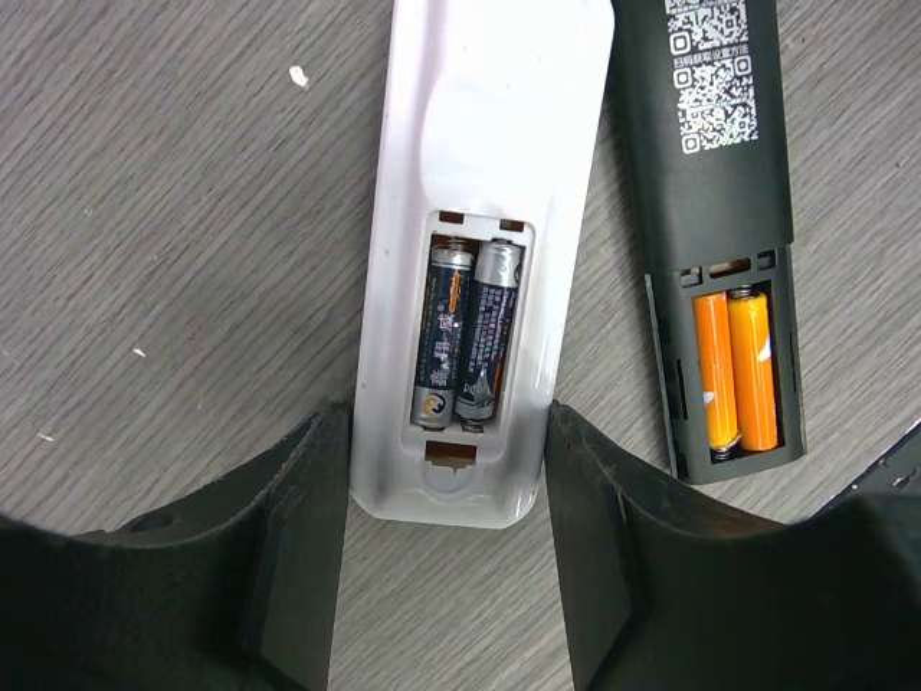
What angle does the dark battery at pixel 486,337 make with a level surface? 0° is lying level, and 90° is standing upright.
3°.

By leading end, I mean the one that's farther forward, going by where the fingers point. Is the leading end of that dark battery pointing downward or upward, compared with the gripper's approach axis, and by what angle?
Upward by 54°.

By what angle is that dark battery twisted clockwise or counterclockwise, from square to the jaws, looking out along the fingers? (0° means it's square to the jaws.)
Clockwise by 11°.

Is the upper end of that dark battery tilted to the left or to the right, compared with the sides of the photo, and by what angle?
To the right by 10°.

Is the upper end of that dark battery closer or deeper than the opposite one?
Closer.

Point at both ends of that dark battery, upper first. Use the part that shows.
502,242 and 470,431

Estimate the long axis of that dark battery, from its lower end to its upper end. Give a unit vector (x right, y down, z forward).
(0.15, -0.96, -0.23)

